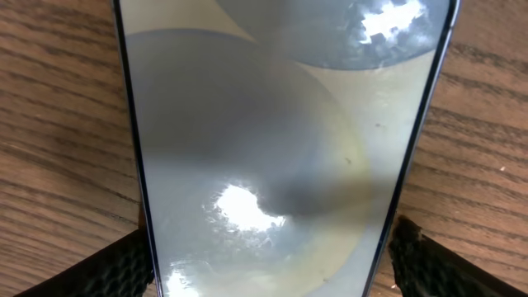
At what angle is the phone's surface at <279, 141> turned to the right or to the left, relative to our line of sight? 4° to the right.
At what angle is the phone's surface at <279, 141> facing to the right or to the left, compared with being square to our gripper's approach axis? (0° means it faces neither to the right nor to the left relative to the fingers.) 1° to the right.
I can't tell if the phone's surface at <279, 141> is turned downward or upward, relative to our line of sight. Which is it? Downward.
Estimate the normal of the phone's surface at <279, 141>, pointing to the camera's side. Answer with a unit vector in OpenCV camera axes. (0.01, 0.39, -0.92)
